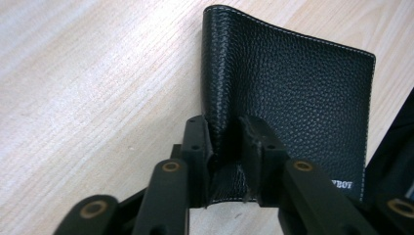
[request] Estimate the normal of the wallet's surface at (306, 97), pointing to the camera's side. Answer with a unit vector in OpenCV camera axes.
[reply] x=0.25, y=-0.02, z=-0.97
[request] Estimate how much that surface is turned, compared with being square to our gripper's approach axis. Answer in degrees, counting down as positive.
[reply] -19
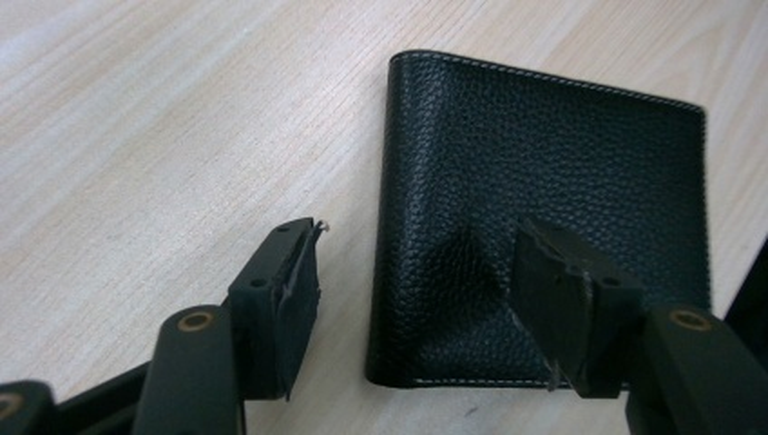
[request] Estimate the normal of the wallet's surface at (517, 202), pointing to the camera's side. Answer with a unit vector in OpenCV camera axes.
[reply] x=0.19, y=-0.13, z=-0.97
